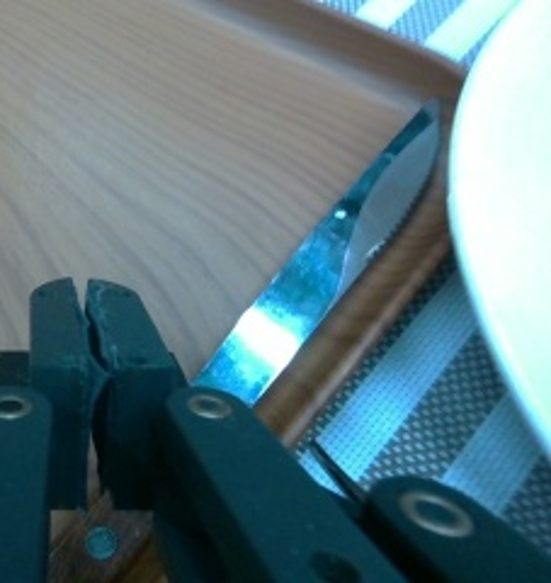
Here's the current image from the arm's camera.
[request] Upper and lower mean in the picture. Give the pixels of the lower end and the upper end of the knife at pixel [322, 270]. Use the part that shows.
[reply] [213, 401] and [455, 109]
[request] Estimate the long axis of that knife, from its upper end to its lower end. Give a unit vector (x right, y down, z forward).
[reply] [-0.53, 0.68, -0.50]
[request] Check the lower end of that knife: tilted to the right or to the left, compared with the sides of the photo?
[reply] To the left
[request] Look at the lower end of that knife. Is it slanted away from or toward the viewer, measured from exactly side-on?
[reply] Toward the viewer
